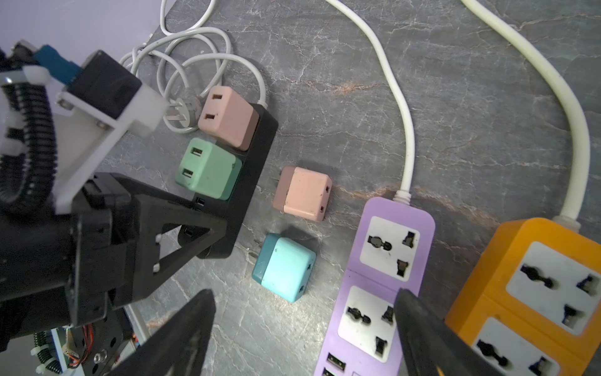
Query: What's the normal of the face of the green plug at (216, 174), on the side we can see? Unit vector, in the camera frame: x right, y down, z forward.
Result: x=0.79, y=0.30, z=-0.54
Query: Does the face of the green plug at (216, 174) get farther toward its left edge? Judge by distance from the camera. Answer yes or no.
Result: no
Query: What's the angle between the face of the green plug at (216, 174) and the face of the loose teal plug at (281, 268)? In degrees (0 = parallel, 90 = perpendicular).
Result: 79 degrees
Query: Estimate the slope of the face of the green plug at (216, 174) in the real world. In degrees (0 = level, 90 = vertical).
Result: 82 degrees
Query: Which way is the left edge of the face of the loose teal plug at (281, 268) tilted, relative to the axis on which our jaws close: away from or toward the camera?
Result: away
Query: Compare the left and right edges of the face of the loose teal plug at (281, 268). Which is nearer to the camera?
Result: right
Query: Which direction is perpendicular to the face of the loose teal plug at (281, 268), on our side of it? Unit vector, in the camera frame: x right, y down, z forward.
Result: x=-0.32, y=-0.23, z=-0.92
